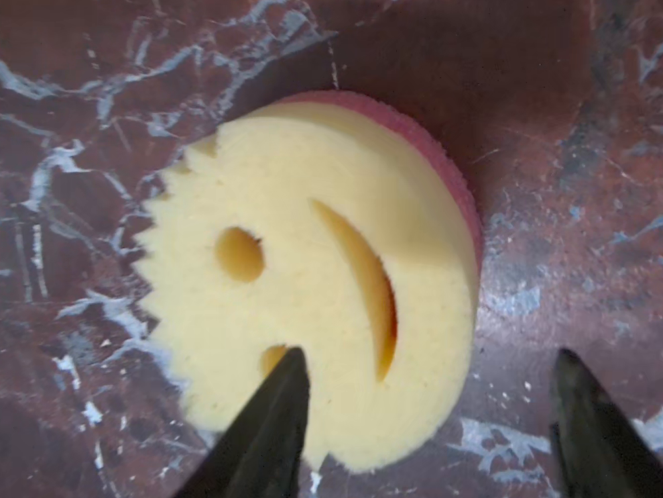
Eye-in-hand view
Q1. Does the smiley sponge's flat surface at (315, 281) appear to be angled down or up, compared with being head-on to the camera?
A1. down

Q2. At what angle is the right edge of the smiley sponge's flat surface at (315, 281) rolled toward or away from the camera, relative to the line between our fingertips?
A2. toward the camera by 13°

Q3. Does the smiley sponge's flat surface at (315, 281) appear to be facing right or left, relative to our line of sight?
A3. left

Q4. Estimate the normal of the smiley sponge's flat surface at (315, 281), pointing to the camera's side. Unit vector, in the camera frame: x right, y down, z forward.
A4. [-0.38, 0.42, -0.82]

